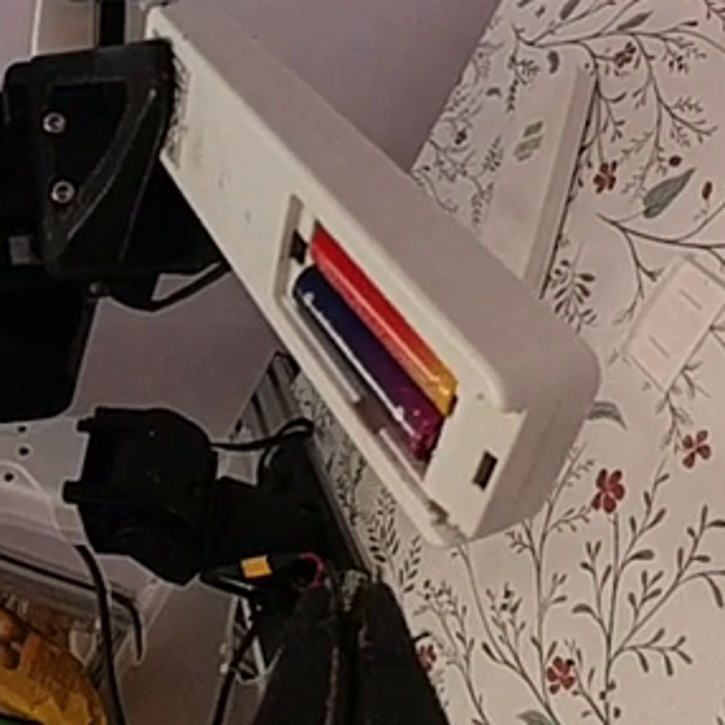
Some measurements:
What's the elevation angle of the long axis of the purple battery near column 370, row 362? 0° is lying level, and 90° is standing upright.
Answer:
22°.
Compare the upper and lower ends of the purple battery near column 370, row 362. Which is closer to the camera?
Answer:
Lower.
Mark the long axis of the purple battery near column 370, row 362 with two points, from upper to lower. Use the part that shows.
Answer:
column 297, row 275 and column 443, row 447
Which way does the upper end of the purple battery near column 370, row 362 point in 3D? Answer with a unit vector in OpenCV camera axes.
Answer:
[-0.51, -0.61, 0.61]
